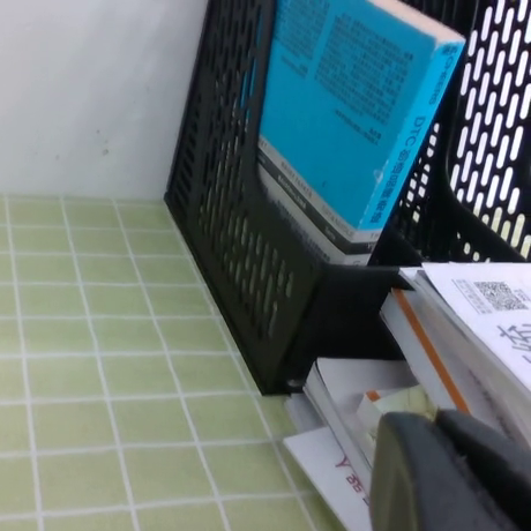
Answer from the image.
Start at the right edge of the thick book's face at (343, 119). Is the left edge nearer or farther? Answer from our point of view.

farther

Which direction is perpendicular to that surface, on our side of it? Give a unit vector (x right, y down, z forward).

(-0.86, 0.04, -0.50)

